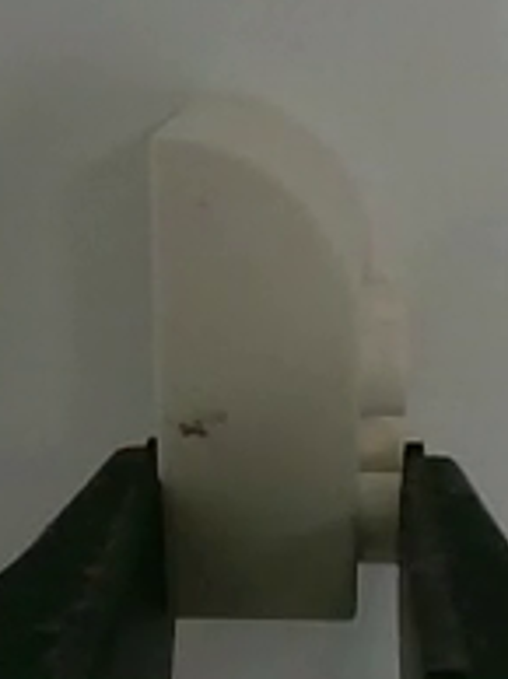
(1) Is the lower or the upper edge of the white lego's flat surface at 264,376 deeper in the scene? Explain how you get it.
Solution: Normal (right, down, forward): x=-0.13, y=0.28, z=-0.95
Result: Lower.
